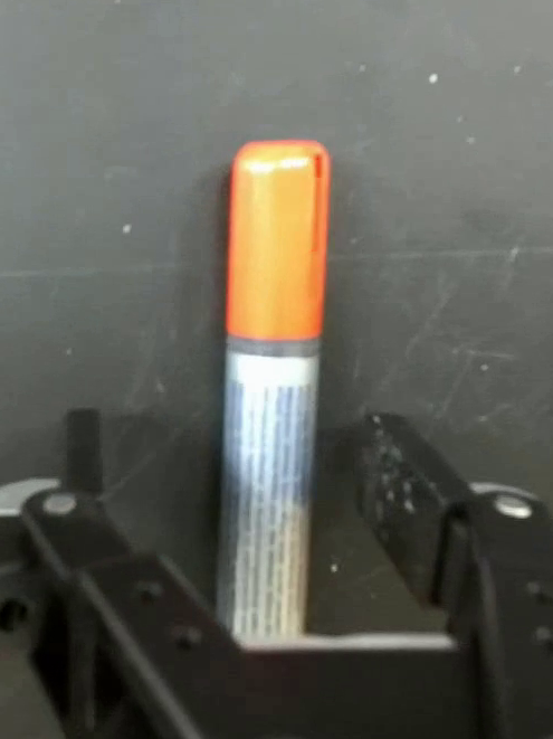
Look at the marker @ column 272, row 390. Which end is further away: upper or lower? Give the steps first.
Ends: upper column 282, row 141; lower column 261, row 641
Axis, lower to upper (right, down, forward): (0.04, -0.96, -0.26)
Result: lower
